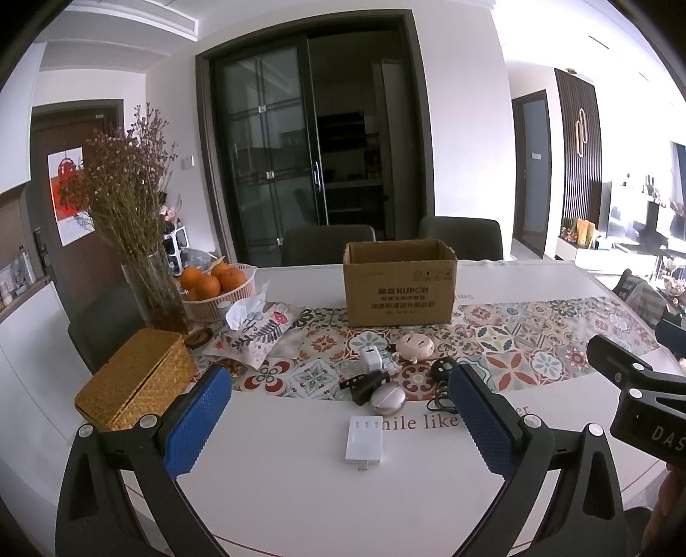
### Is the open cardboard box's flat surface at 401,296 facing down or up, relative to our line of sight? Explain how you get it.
Normal (right, down, forward): x=-0.09, y=0.43, z=-0.90
Result: down

